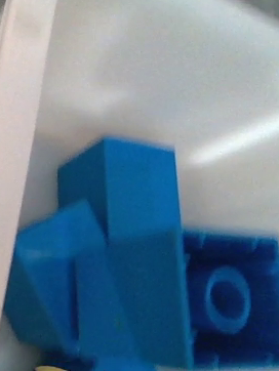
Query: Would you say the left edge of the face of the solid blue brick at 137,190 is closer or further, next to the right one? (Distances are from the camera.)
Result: Closer
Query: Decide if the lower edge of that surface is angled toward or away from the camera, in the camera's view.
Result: Toward
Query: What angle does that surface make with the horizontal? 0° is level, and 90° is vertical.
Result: 1°
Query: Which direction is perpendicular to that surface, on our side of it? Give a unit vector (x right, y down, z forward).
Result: (0.64, -0.30, -0.71)
